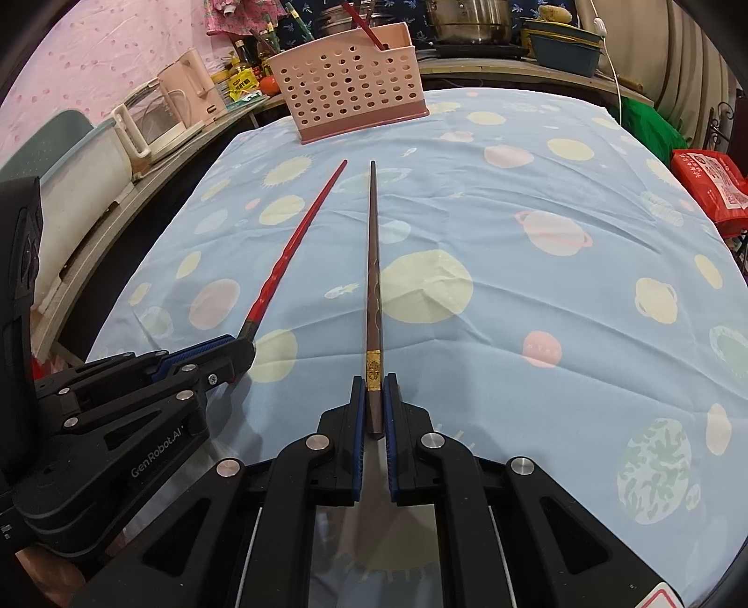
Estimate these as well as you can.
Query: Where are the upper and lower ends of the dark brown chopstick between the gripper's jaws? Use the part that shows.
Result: <373, 161> and <374, 439>
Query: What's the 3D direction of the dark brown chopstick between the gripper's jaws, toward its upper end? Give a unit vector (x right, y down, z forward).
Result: [0.00, -0.78, 0.62]
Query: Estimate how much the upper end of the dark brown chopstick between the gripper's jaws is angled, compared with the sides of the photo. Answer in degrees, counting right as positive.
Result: 0
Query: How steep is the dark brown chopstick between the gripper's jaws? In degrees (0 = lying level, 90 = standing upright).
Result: 1 degree
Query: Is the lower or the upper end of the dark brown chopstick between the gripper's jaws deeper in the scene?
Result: upper
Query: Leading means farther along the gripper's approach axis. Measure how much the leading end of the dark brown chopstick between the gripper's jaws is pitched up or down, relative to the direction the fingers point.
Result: 39 degrees up
